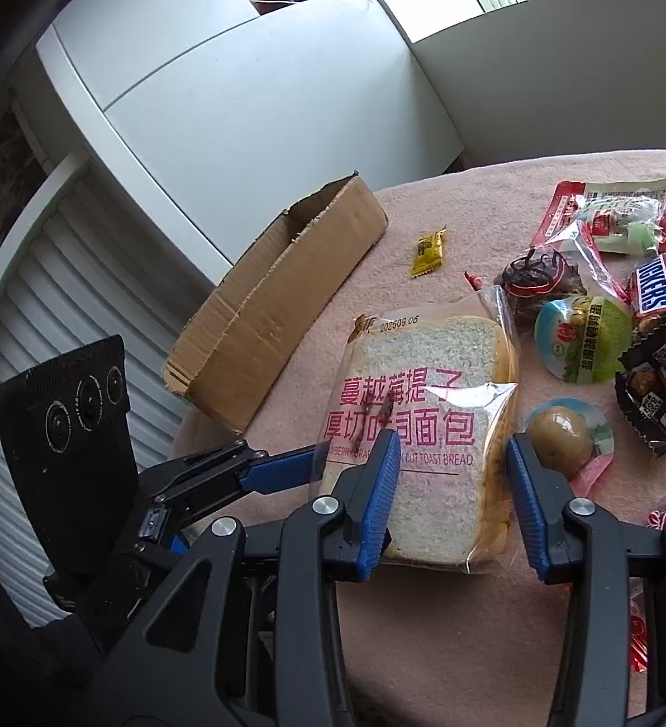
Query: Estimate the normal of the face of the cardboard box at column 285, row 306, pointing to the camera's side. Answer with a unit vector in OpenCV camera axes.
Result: x=0.64, y=0.22, z=-0.74
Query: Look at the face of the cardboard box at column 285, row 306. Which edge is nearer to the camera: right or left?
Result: the left edge
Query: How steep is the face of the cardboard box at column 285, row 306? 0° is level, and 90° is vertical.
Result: 83 degrees
